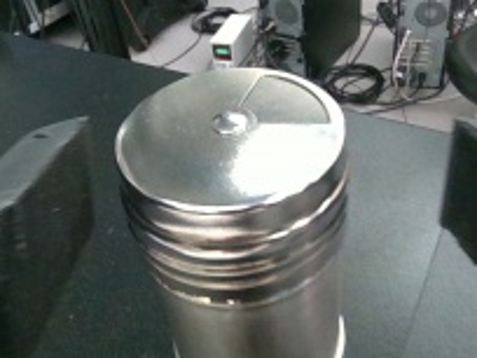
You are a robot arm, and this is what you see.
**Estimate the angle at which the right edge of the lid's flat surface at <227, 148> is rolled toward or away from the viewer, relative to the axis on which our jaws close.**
7° toward the viewer.

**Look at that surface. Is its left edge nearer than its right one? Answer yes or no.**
No.

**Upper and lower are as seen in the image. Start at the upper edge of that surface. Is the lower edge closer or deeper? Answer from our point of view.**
Closer.

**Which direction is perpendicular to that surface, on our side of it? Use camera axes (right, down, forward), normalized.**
(-0.09, -0.74, -0.67)

